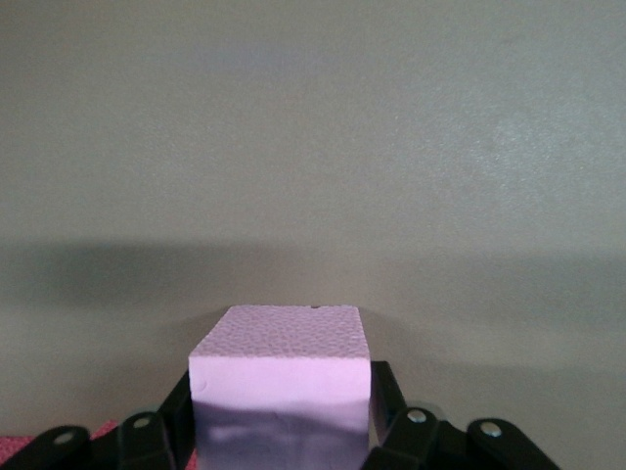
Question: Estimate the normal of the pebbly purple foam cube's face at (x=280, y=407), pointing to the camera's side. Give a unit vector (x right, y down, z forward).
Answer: x=-0.04, y=0.12, z=-0.99

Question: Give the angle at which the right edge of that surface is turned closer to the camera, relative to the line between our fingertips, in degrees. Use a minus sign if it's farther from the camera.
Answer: 3

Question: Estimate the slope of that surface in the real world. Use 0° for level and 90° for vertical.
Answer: 3°

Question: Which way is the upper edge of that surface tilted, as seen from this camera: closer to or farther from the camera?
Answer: closer

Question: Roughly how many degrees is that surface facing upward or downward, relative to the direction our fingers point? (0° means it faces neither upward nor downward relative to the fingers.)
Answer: 0°

